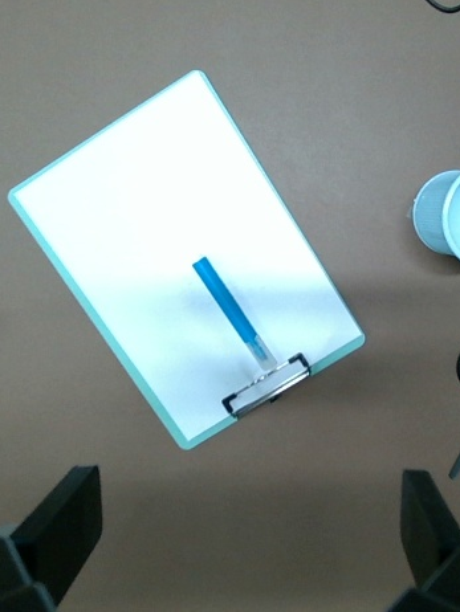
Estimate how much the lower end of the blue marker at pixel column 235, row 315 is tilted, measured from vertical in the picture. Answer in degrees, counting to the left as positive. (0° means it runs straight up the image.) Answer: -34
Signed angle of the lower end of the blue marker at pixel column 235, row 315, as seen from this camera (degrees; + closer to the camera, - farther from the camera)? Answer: -10
